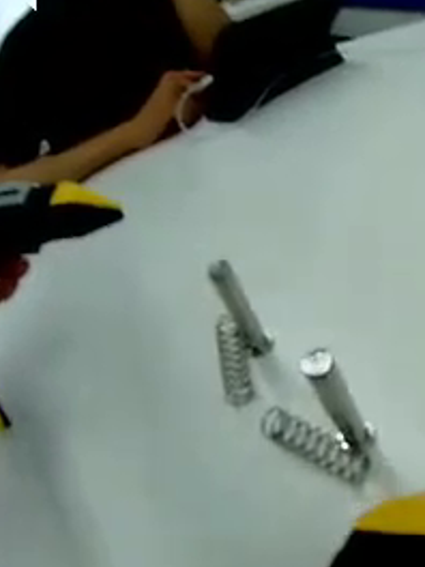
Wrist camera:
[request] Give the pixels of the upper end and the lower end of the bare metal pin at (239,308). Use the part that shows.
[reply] (215,262) and (265,353)
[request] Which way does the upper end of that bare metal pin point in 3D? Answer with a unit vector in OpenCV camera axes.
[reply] x=-0.41, y=-0.71, z=-0.57
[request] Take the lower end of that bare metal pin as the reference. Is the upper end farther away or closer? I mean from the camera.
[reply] Closer.
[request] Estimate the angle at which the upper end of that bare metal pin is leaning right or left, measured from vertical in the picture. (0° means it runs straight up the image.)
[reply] 29° left.
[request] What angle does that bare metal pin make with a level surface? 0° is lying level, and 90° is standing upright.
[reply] 89°.
